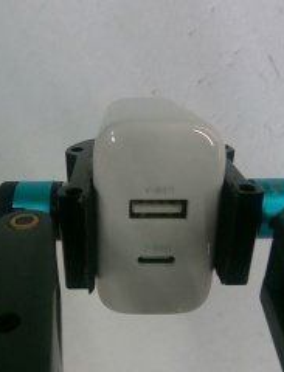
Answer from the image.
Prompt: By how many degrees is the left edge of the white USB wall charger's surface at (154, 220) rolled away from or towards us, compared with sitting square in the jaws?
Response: 0 degrees

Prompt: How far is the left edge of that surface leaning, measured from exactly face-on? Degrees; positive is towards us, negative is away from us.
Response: 7

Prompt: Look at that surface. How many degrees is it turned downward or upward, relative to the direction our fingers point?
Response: 2 degrees down

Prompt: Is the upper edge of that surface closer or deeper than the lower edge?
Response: Closer

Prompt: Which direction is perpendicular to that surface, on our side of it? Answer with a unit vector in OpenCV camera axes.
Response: [0.07, 0.35, -0.94]

